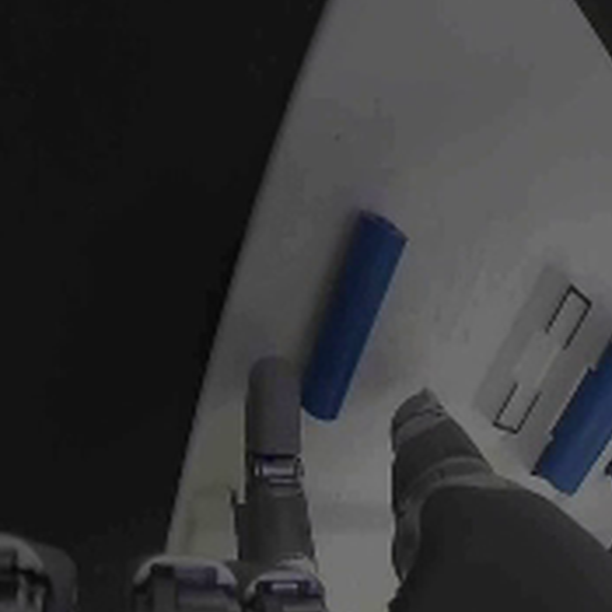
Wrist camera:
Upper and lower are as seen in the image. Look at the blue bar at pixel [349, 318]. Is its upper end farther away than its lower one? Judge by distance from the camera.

no

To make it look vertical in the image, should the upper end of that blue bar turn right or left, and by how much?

turn it 21 deg left

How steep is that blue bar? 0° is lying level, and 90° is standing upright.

1 deg

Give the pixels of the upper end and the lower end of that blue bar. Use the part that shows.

[386, 221] and [313, 415]

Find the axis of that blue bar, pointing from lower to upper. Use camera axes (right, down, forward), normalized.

(0.37, -0.89, -0.27)

